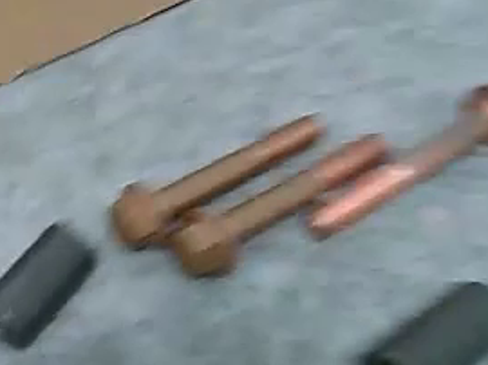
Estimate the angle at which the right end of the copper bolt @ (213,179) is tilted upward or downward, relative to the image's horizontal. 27° upward.
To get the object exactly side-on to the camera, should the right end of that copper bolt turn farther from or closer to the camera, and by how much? Turn it 36° closer to the camera.
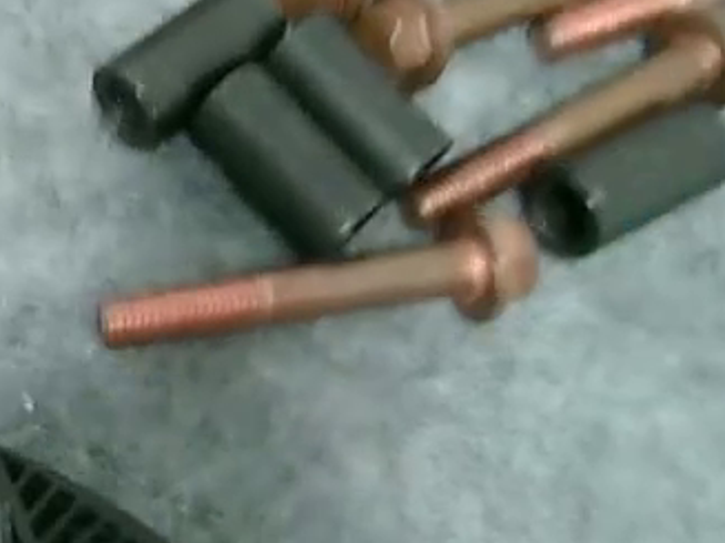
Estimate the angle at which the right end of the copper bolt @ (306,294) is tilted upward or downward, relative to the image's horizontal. 8° upward.
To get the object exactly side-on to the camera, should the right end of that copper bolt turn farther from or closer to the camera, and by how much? Turn it 19° closer to the camera.
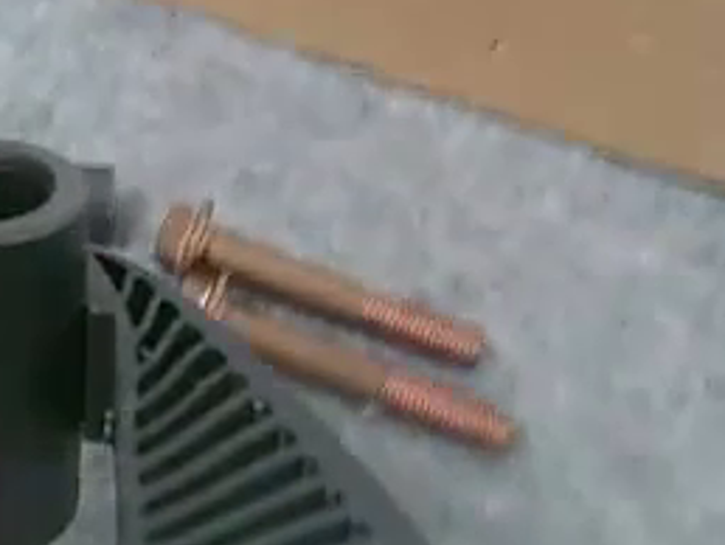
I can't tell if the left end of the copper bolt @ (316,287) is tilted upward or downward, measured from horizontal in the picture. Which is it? Upward.
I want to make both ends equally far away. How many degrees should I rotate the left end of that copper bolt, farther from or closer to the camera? Turn it 7° farther from the camera.
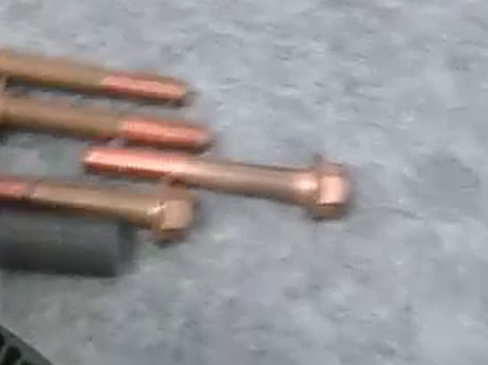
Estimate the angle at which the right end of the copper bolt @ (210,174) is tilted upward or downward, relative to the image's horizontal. 9° downward.
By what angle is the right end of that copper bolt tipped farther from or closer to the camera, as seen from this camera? 2° farther from the camera.
